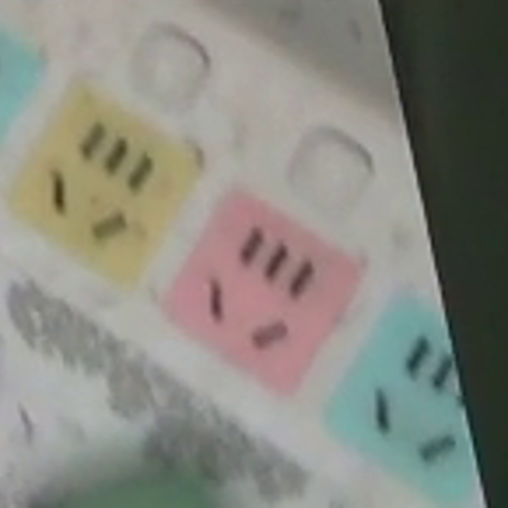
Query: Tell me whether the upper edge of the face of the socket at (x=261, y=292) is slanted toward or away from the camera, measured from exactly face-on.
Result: toward
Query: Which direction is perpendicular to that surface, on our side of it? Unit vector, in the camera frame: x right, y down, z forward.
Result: (-0.05, 0.31, -0.95)
